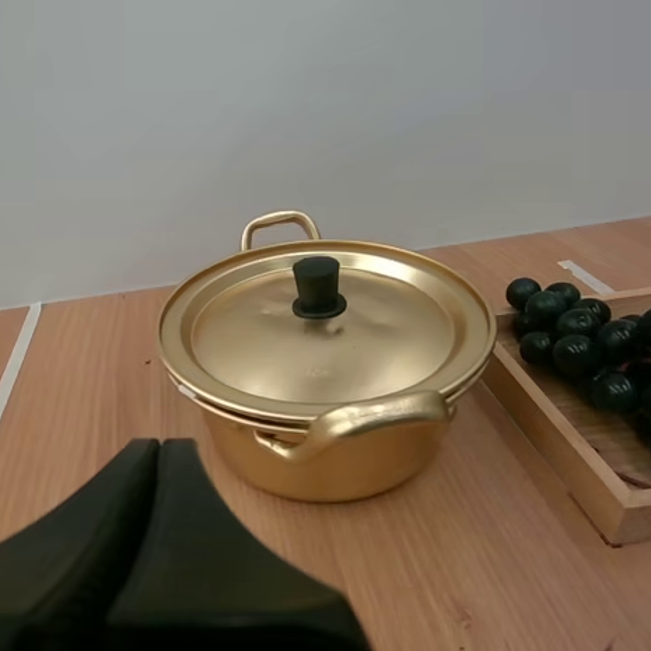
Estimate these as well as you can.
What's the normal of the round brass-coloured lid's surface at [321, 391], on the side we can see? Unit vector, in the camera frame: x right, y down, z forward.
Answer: x=-0.04, y=-0.84, z=-0.54
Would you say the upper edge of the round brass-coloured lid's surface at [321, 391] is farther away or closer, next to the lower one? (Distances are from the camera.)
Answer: farther away
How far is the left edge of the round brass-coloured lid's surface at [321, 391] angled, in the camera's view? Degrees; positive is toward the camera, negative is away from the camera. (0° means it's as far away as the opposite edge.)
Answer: -3
